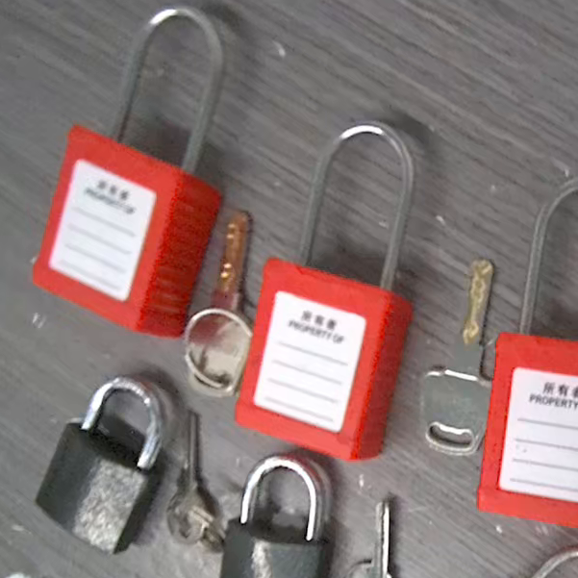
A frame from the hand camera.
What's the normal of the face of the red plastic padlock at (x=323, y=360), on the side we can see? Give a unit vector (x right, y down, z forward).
x=-0.47, y=-0.15, z=-0.87
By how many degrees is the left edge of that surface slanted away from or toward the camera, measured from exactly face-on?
Away from the camera by 25 degrees
